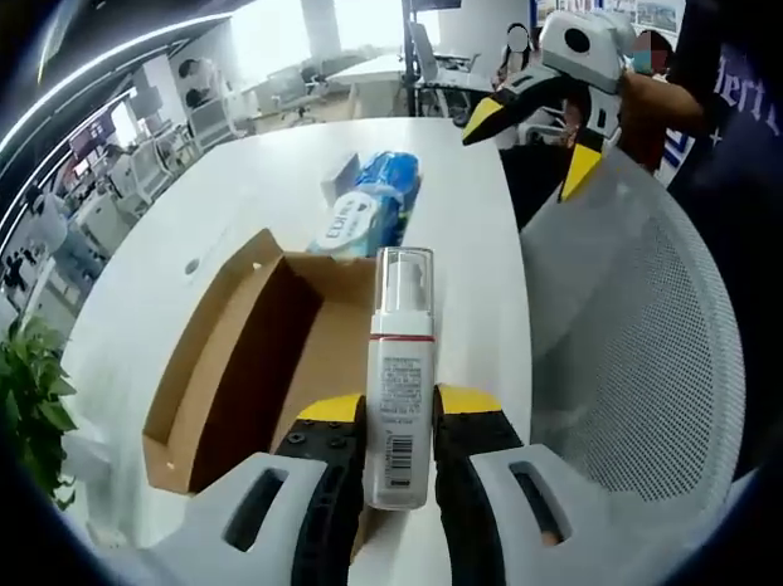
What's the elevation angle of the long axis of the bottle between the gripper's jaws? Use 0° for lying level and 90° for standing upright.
18 degrees
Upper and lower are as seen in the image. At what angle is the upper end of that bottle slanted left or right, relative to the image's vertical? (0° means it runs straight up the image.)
3 degrees right
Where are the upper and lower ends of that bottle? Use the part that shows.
(407, 248) and (394, 510)
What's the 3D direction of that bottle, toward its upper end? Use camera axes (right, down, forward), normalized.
(0.05, -0.96, 0.28)
